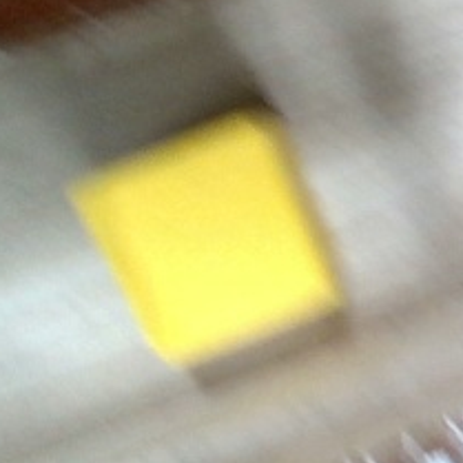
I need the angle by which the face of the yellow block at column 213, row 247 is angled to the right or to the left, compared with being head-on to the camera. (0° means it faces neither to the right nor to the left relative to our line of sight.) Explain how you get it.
Normal (right, down, forward): x=-0.16, y=0.14, z=-0.98
Result: 11 degrees left
